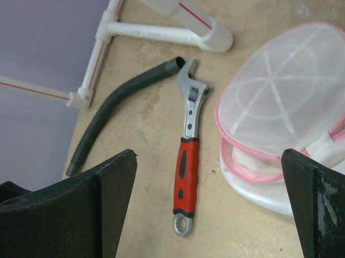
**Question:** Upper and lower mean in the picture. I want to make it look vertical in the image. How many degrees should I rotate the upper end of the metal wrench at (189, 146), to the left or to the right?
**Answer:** Turn it left by 4°.

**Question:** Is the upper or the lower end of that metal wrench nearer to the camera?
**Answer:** Lower.

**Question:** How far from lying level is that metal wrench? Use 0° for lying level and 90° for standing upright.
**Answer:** 1°.

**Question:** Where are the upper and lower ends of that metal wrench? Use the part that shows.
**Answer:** (195, 59) and (183, 236)

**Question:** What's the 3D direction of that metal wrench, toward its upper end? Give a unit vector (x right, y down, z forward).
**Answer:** [0.08, -0.98, 0.19]

